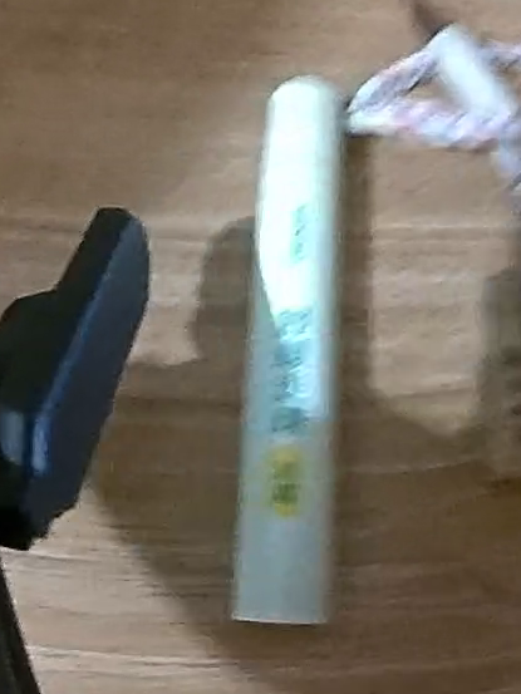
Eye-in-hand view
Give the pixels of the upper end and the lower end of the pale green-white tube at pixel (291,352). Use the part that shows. (305,76) and (280,624)
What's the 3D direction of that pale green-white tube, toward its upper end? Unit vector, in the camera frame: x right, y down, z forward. [0.07, -0.96, 0.27]
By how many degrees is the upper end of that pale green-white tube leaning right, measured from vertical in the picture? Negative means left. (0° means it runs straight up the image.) 3
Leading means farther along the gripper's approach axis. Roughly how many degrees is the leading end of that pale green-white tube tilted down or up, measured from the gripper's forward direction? 35 degrees up.
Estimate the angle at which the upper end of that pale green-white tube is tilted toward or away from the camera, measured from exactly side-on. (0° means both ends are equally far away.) 18 degrees away from the camera.
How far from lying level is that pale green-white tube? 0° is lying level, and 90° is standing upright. 3 degrees.
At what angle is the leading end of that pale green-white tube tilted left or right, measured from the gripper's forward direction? 2 degrees right.
